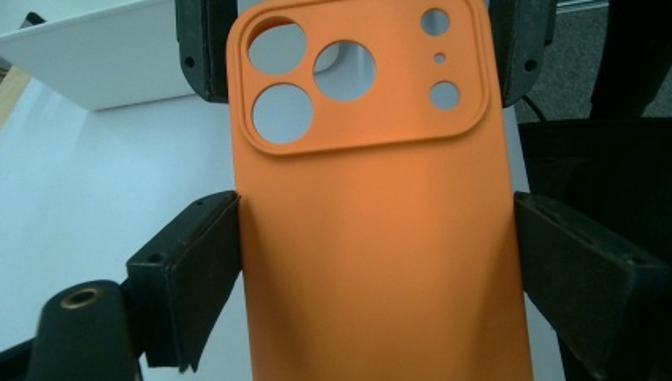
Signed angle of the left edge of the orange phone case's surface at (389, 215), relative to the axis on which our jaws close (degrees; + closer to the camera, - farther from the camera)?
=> -5
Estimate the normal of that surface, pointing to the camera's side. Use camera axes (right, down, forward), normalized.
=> [-0.08, -0.06, -0.99]
